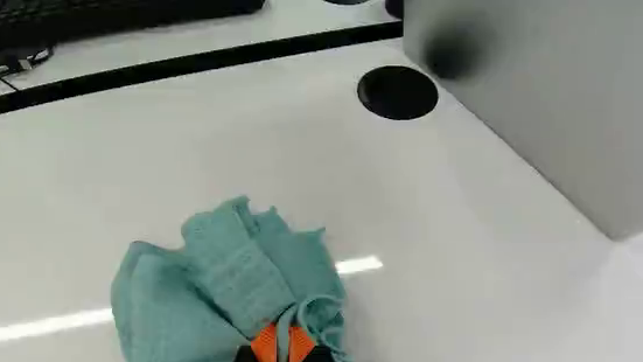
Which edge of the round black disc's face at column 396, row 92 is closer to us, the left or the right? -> The left edge.
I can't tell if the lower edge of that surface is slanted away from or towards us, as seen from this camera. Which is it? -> Towards us.
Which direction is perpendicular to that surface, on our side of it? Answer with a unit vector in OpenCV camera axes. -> x=0.09, y=-0.65, z=-0.75
